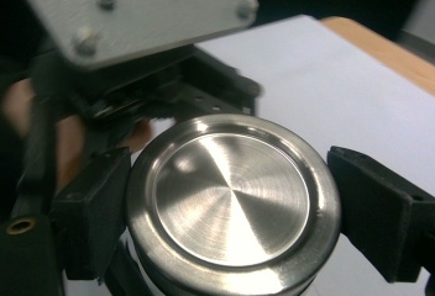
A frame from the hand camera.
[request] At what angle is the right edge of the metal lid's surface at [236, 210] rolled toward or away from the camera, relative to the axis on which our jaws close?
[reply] 2° away from the camera
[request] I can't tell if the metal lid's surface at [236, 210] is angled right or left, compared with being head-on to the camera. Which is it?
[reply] right
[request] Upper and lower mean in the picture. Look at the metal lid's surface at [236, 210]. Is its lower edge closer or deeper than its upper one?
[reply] closer
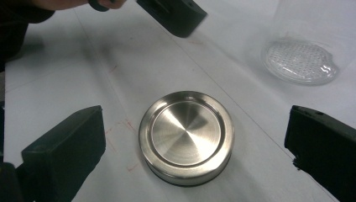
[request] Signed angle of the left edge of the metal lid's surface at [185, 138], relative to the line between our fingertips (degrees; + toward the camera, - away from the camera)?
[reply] -6
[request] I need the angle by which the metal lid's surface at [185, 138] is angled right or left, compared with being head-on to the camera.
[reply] 4° left
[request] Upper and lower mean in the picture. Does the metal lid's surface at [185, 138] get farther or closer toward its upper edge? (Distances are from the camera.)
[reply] farther
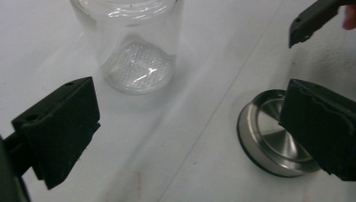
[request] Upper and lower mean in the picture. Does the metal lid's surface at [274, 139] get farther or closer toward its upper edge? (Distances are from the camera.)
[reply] farther
